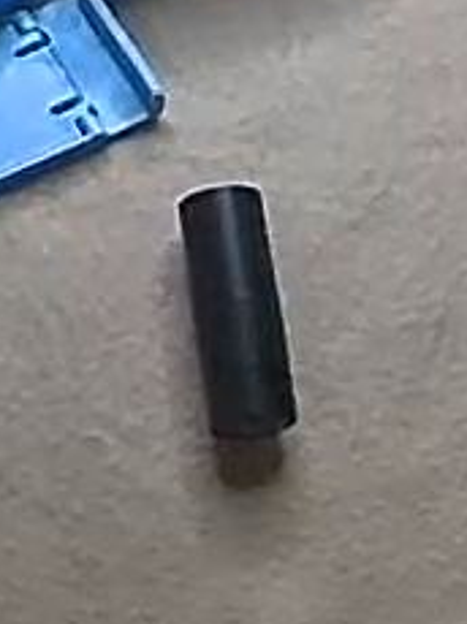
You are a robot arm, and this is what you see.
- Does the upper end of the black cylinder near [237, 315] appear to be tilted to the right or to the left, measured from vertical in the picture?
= to the left
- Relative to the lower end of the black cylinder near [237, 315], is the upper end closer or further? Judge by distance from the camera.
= further
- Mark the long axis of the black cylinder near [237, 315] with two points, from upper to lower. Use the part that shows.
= [218, 186] and [257, 444]
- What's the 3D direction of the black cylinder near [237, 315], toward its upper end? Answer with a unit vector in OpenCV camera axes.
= (-0.14, -0.95, 0.27)
